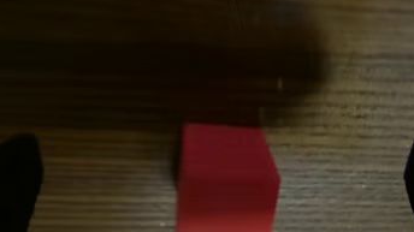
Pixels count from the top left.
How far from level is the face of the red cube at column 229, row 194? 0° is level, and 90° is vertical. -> 3 degrees
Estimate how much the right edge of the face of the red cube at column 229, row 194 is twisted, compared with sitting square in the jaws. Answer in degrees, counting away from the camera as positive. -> 6
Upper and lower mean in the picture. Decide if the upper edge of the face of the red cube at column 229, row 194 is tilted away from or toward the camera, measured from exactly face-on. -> toward the camera
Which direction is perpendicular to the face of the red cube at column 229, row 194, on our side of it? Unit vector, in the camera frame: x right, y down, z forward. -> (0.02, 0.36, -0.93)
